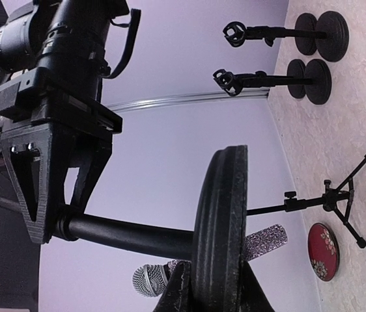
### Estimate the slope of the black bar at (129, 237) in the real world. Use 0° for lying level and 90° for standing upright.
75°

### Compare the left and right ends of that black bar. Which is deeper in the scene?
The left end

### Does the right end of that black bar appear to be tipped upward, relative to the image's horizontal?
No

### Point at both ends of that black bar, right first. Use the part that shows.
(192, 248) and (68, 222)

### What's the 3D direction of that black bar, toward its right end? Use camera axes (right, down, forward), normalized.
[0.96, 0.05, -0.29]

